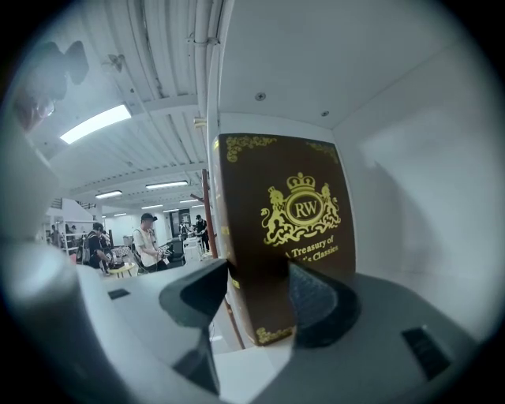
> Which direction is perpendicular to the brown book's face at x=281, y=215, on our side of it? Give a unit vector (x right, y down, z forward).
(0.20, -0.09, -0.98)
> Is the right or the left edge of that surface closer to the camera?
left
